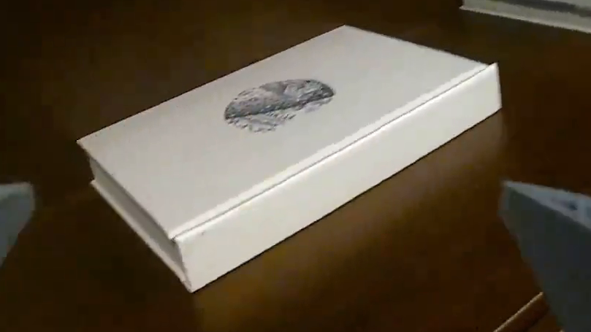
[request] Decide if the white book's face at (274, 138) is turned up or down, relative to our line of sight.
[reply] up
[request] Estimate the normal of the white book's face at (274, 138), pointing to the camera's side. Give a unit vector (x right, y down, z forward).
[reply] [-0.21, -0.85, -0.49]
